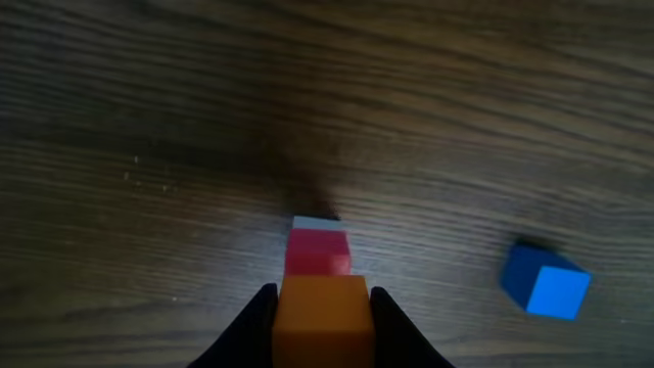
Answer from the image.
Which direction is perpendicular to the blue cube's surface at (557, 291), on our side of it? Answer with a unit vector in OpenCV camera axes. (0.02, 0.19, -0.98)
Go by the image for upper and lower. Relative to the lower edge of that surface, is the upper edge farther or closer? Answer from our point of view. Closer
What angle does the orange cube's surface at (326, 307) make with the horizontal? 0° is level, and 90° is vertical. 83°
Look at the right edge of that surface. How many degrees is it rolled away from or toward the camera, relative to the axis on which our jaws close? Away by 2°
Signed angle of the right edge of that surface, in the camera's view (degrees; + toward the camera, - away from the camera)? -4
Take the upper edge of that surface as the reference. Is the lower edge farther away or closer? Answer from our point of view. Closer
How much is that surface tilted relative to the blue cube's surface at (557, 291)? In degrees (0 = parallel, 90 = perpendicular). 81°
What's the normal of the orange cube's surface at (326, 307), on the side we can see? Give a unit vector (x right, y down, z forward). (0.04, -0.94, -0.33)
